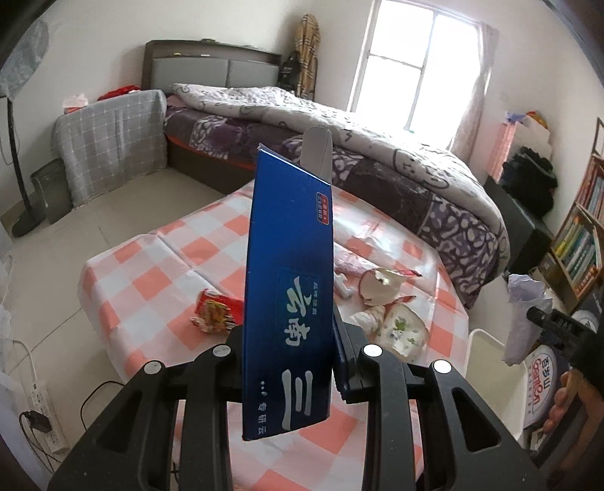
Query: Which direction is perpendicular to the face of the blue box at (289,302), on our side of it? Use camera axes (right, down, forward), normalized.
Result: (0.65, -0.21, -0.73)
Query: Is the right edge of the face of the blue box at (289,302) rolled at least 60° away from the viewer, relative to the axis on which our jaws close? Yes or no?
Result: no
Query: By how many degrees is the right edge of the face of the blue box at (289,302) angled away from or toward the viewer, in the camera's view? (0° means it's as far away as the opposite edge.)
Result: 37° away from the viewer
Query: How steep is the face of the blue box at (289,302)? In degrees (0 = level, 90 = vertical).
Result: 42°
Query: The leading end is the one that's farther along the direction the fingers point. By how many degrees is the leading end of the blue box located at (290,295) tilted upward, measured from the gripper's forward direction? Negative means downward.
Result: 60
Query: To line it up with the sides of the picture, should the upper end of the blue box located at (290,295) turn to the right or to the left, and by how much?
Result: 0°
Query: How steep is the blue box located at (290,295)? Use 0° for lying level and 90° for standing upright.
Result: 33°
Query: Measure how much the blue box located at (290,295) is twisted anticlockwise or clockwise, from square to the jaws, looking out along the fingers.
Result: 0°
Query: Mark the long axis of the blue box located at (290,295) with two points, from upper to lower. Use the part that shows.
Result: (291,145) and (291,443)
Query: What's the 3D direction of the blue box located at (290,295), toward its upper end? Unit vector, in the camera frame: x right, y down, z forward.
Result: (-0.01, -0.96, 0.28)
